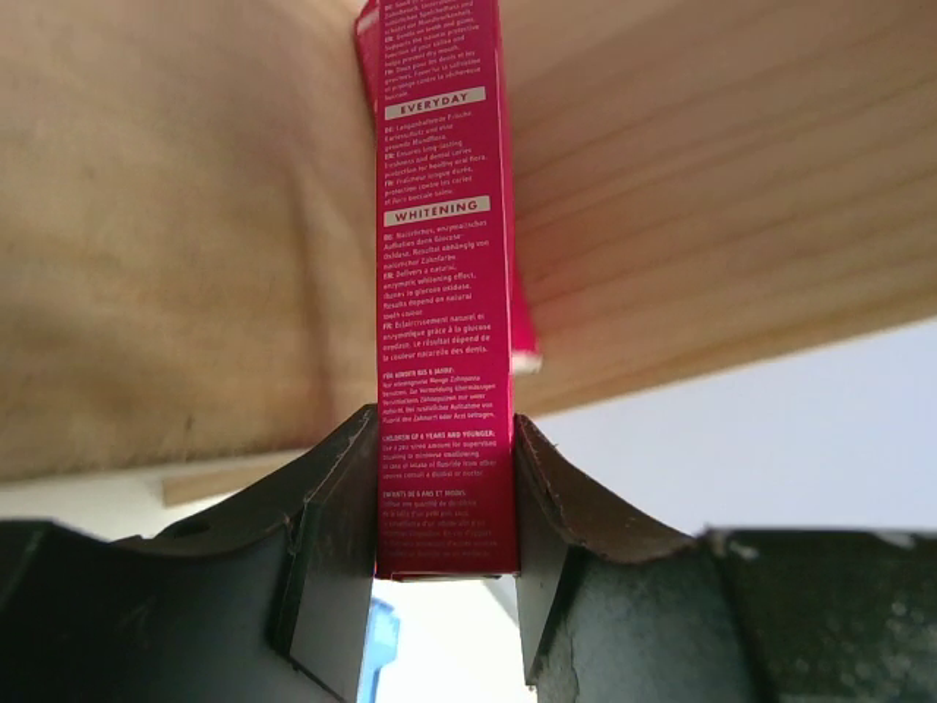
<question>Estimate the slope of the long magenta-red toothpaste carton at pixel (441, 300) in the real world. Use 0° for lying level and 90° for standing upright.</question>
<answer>8 deg</answer>
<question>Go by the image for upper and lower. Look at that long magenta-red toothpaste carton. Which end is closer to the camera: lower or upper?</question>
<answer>lower</answer>
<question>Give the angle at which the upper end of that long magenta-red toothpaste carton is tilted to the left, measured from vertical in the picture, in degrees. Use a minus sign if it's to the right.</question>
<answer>1</answer>
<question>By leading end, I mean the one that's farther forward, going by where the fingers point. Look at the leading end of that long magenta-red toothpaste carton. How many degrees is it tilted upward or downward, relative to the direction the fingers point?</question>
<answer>27 deg up</answer>
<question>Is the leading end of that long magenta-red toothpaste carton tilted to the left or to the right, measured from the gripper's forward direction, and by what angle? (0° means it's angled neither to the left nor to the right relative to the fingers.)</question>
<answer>3 deg left</answer>
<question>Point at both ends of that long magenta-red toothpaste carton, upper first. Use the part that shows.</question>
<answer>(433, 0) and (448, 576)</answer>
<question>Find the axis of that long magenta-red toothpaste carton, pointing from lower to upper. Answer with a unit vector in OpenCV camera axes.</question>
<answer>x=-0.03, y=-0.97, z=0.22</answer>
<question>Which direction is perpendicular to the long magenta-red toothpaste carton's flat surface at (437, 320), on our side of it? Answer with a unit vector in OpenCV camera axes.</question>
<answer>x=-0.23, y=-0.21, z=-0.95</answer>
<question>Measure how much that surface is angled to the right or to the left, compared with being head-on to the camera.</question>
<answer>17 deg left</answer>
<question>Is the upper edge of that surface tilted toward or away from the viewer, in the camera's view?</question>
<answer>away</answer>
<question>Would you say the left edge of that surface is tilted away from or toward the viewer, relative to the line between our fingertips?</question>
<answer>away</answer>
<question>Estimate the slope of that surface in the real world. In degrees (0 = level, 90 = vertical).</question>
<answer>75 deg</answer>
